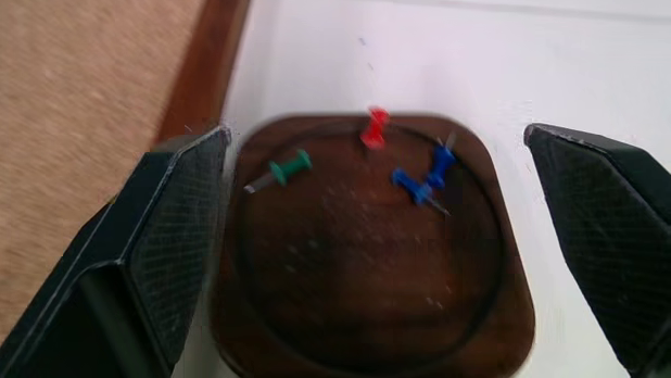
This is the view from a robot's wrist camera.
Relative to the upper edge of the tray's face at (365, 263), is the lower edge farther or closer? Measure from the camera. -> closer
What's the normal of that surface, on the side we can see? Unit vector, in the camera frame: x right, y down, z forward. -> [0.05, -0.46, -0.89]
